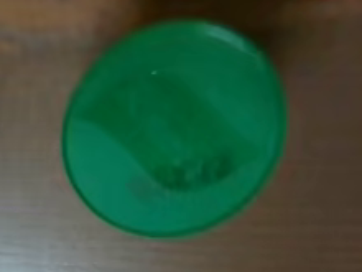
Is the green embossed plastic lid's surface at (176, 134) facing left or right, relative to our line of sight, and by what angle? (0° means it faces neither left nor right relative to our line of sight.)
Right by 5 degrees.

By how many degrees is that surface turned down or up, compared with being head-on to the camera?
Down by 7 degrees.

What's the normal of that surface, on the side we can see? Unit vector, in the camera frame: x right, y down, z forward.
(0.10, 0.12, -0.99)

